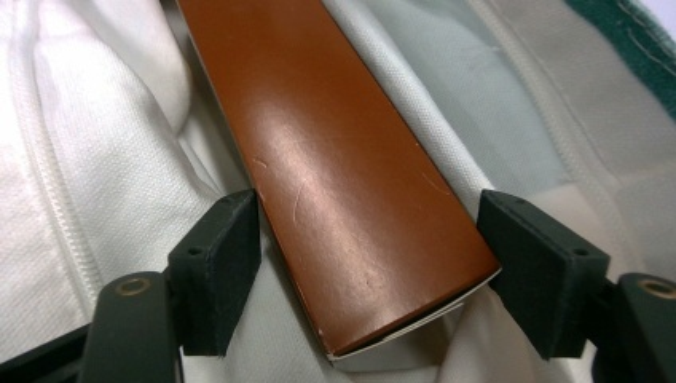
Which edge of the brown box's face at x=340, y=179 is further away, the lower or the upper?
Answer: upper
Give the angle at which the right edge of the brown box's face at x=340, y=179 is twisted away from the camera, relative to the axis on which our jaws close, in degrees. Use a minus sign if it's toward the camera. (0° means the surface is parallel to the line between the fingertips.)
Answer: 1
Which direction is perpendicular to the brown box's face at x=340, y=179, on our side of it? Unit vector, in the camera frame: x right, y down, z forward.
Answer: x=0.03, y=-0.40, z=-0.91
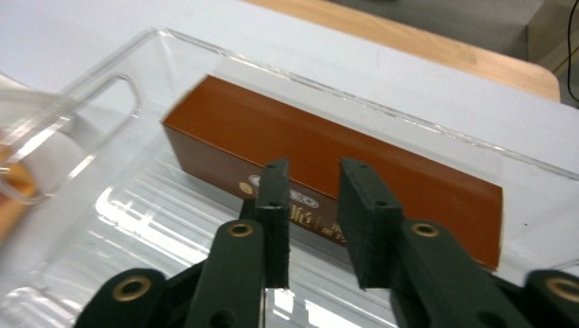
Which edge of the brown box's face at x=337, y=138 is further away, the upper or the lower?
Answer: upper
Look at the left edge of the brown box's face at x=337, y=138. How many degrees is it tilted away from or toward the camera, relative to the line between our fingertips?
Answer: toward by 2°
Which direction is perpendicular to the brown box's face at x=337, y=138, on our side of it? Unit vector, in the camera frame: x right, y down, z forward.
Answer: x=0.04, y=-0.56, z=-0.83
